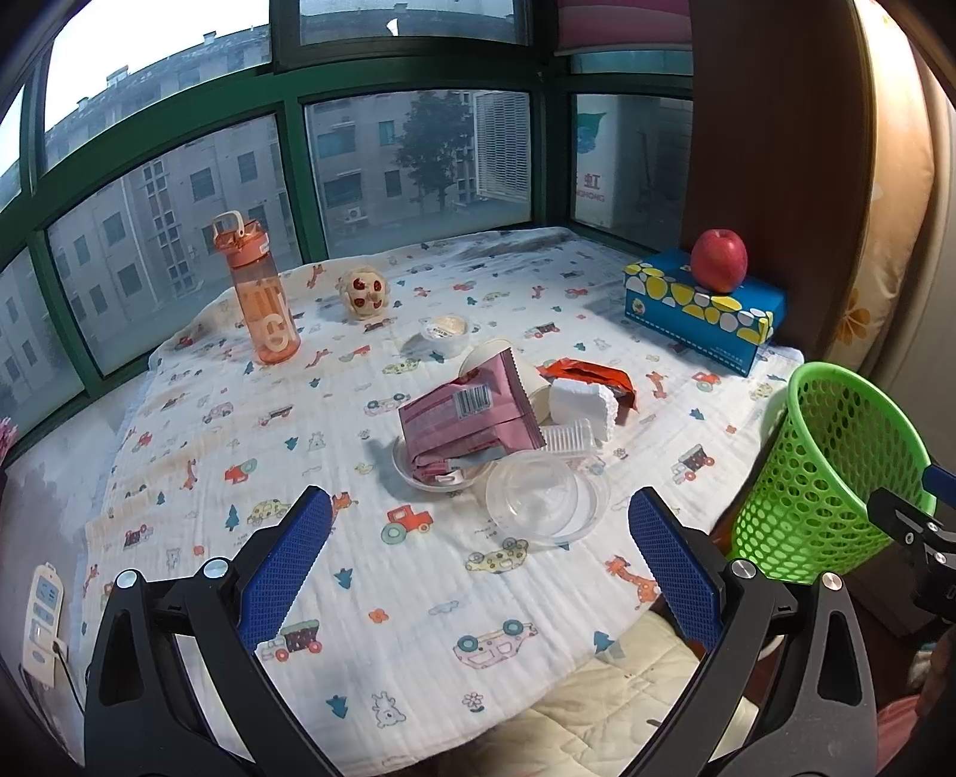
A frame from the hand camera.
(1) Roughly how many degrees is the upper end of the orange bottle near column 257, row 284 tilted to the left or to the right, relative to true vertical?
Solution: 1 deg to the right
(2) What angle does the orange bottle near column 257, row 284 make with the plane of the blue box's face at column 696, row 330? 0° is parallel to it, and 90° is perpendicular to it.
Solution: 9 deg
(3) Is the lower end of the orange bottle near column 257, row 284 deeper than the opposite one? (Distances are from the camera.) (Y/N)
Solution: Y
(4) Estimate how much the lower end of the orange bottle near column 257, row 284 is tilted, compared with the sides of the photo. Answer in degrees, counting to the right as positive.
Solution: 17
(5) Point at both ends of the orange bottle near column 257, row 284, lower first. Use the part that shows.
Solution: column 283, row 360 and column 237, row 207
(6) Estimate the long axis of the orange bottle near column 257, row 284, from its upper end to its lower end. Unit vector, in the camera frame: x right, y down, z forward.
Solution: (0.06, 0.79, 0.61)
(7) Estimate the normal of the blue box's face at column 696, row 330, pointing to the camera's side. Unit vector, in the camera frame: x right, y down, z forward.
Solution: (-0.80, 0.51, -0.33)
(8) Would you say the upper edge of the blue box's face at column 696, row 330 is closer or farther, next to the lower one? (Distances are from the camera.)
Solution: Closer
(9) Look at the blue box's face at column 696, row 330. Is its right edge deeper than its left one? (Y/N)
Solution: N
